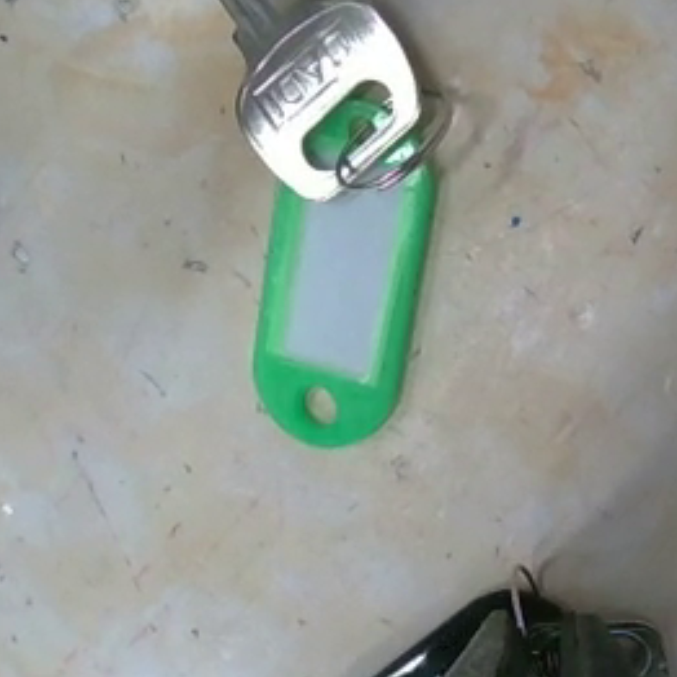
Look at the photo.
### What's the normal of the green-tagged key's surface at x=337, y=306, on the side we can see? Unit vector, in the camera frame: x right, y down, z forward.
[-0.40, 0.15, -0.91]

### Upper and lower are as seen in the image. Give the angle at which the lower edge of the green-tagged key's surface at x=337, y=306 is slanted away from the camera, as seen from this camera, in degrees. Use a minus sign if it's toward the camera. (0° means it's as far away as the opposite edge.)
7

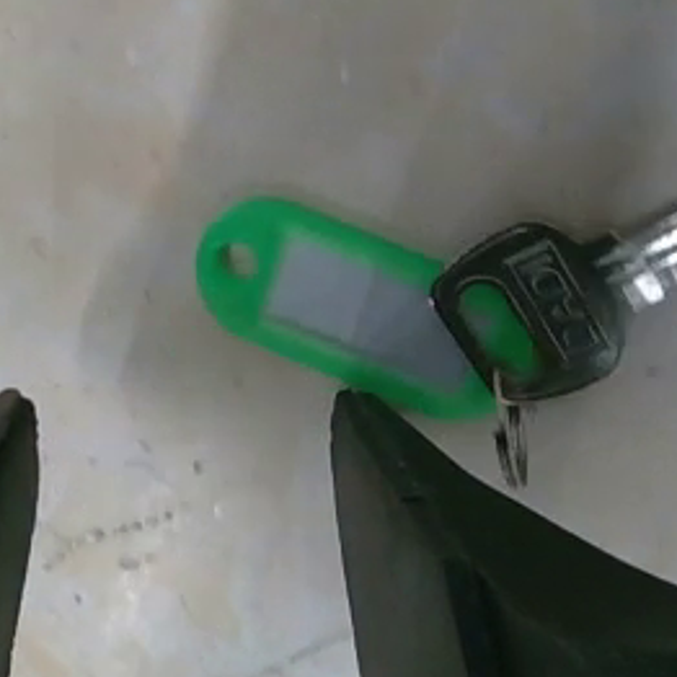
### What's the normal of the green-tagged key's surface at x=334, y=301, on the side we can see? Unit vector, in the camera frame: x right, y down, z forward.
[-0.21, 0.47, -0.86]

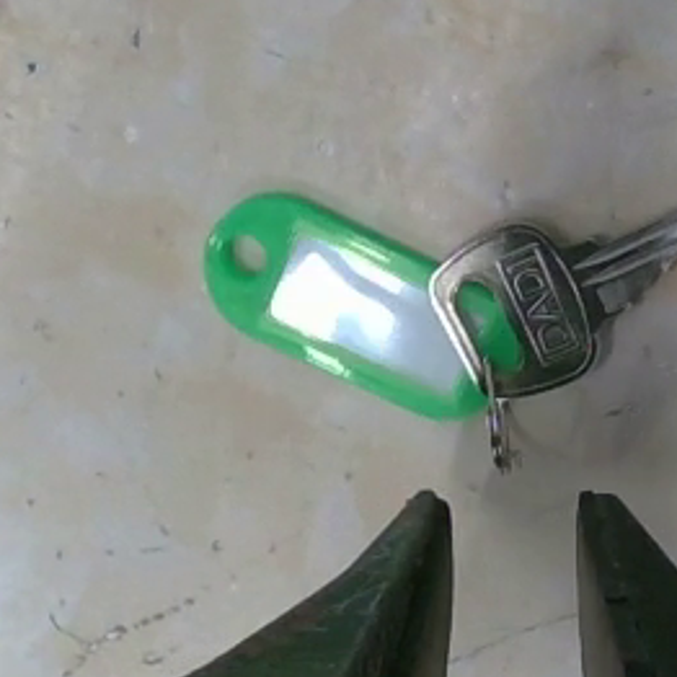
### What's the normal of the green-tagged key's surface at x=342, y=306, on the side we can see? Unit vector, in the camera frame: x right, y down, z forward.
[-0.25, 0.32, -0.91]

